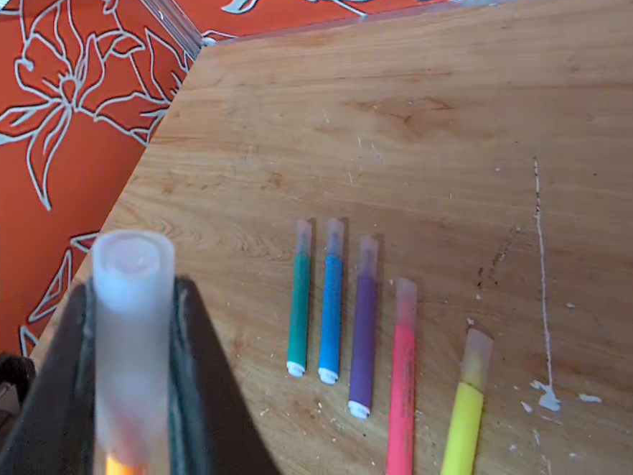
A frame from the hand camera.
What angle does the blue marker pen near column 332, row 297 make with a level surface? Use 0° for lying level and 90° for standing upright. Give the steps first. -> Ends: upper column 336, row 219; lower column 328, row 384
Axis, lower to upper (right, down, forward): (0.12, -0.85, 0.51)
Up: (-0.45, -0.48, -0.75)
Result: 2°
